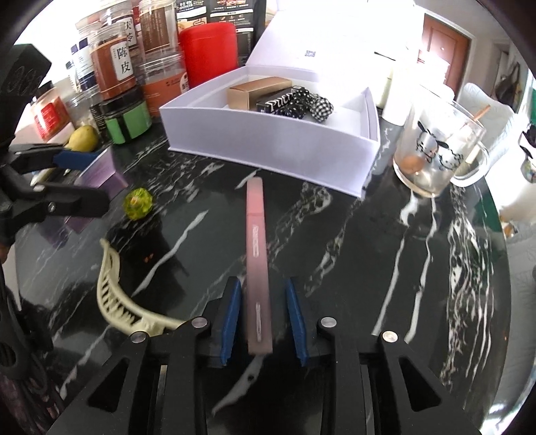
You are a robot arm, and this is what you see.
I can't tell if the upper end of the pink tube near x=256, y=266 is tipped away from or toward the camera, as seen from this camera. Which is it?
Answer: away
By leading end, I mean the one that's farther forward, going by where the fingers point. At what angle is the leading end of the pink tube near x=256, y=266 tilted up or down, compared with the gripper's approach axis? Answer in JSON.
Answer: {"direction": "up", "degrees": 39}
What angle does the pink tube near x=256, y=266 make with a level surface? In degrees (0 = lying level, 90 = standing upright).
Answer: 1 degree
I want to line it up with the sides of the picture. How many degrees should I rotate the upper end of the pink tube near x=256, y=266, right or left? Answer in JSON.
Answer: {"turn": "right", "degrees": 1}
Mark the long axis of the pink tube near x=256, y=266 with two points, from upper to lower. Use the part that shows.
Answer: x=255, y=176 and x=259, y=355
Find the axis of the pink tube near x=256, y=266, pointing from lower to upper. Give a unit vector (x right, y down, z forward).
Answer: x=-0.05, y=-0.78, z=0.63
